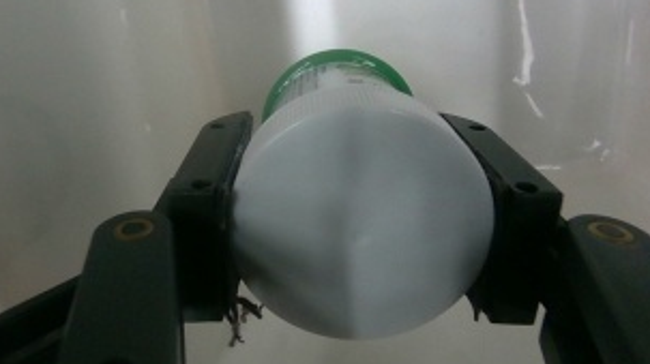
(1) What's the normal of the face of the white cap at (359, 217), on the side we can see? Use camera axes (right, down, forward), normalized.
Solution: [0.01, 0.30, -0.96]
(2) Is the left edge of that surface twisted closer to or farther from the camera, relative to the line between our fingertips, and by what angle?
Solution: 3° farther from the camera
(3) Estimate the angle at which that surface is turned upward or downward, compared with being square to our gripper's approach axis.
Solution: 7° upward
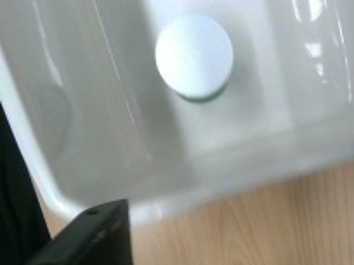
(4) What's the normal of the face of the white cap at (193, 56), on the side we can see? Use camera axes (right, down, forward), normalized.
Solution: [-0.16, 0.11, -0.98]
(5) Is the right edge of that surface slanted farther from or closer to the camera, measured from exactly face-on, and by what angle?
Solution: 7° closer to the camera
